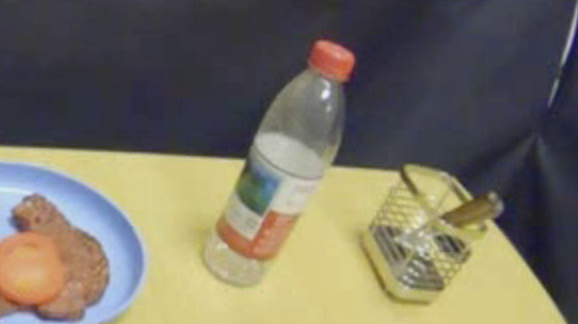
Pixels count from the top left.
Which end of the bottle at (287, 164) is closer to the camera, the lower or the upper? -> upper
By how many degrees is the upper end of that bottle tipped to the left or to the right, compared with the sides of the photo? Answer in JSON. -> {"direction": "right", "degrees": 26}
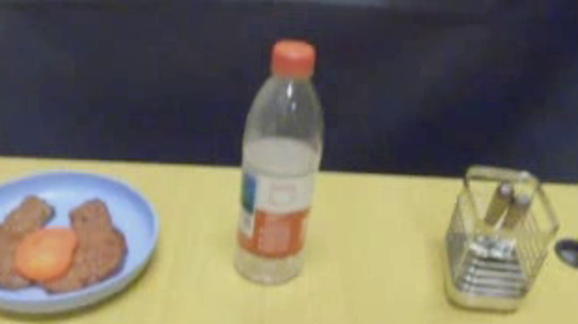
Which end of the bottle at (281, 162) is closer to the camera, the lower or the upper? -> upper
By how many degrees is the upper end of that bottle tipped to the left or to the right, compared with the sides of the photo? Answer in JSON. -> {"direction": "right", "degrees": 6}
